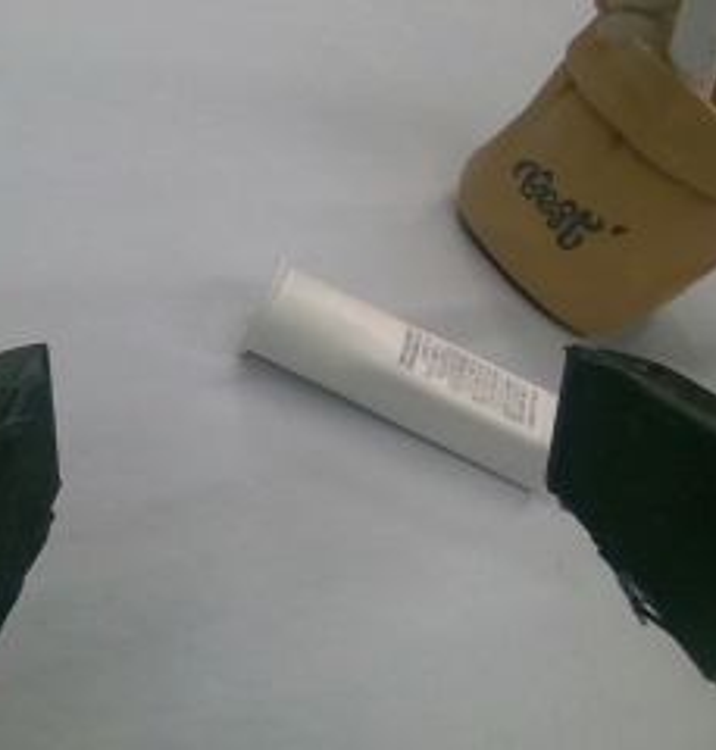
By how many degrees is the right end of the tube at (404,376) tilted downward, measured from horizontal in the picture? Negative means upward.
26
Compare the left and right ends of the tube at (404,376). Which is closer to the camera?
left
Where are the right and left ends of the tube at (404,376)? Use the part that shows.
(561,451) and (261,307)
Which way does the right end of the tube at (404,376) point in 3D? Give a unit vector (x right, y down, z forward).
(0.88, 0.43, 0.18)
